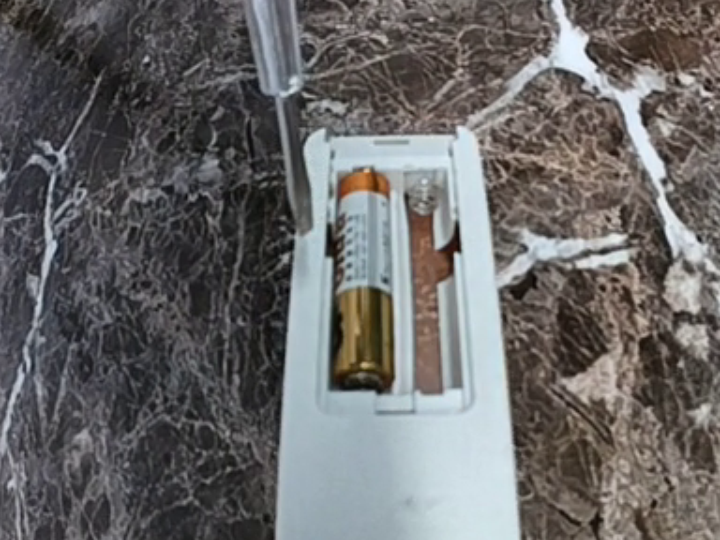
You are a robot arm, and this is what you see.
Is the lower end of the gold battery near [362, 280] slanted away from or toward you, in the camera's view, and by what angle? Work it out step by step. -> Ends: lower [364, 391]; upper [362, 169]
Axis, upper to lower (right, down, forward): (0.00, 0.83, -0.55)
Result: 34 degrees toward.
